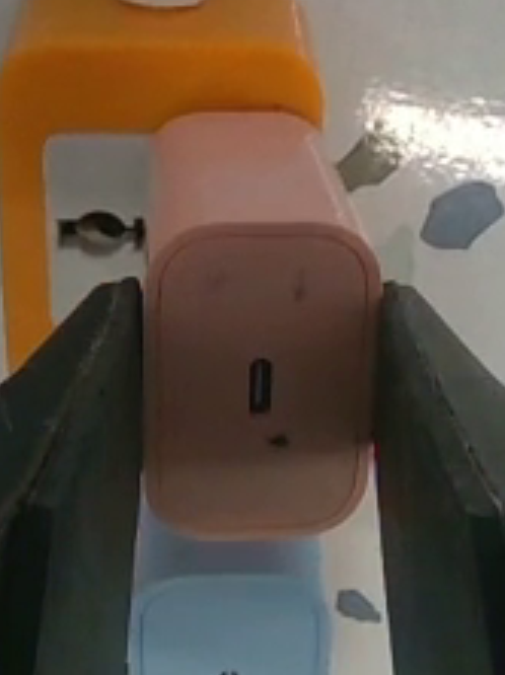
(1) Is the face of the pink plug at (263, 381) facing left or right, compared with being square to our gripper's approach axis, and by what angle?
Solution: Right by 5 degrees
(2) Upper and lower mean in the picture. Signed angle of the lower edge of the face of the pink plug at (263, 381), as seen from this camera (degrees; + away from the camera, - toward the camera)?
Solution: 29
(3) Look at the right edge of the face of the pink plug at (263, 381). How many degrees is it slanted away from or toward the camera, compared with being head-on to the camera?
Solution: Away by 5 degrees
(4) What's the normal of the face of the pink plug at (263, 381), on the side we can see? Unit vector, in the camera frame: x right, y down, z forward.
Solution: [0.06, 0.45, -0.89]
